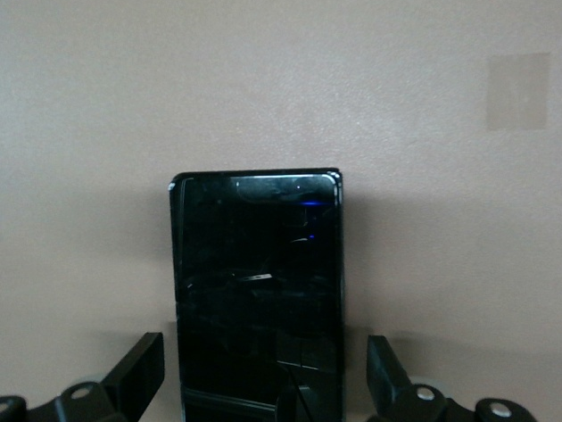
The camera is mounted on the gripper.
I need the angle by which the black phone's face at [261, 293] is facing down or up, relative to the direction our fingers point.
Down by 1 deg

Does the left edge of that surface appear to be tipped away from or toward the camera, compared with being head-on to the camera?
Away

